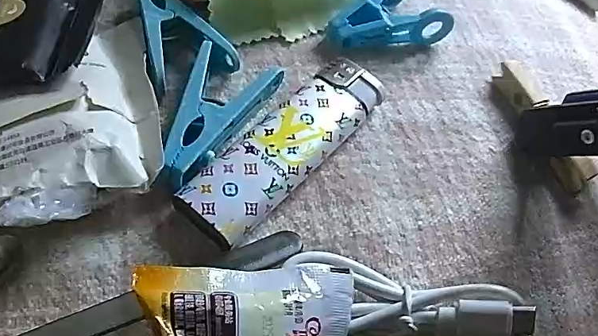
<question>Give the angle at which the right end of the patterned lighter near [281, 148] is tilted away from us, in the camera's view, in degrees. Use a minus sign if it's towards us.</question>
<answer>32</answer>
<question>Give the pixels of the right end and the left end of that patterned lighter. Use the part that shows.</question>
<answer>[368, 69] and [196, 228]</answer>
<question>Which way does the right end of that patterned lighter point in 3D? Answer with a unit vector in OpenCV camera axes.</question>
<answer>[0.62, -0.61, 0.50]</answer>
